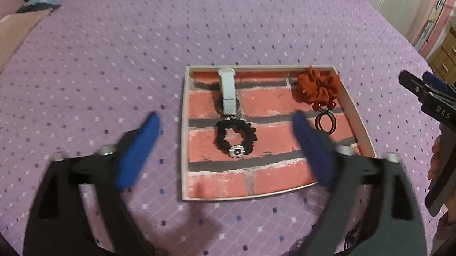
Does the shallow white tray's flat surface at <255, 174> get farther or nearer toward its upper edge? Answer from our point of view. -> Farther
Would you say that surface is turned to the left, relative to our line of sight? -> Nope
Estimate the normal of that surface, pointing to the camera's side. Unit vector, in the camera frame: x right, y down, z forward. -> (0.10, -0.43, -0.90)
